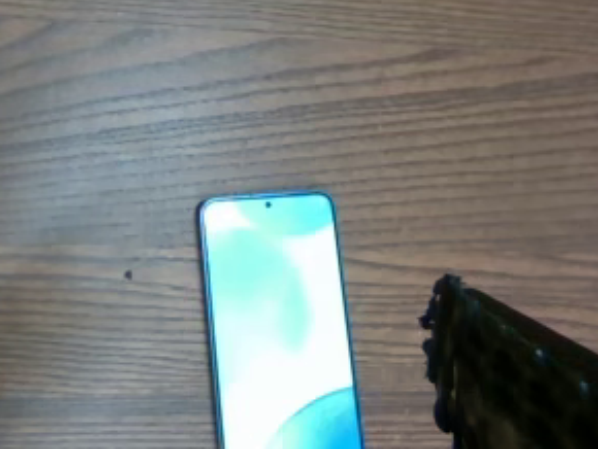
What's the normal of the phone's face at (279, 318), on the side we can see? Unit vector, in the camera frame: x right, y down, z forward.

(0.38, 0.02, -0.93)

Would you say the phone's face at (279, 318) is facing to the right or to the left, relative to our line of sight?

right

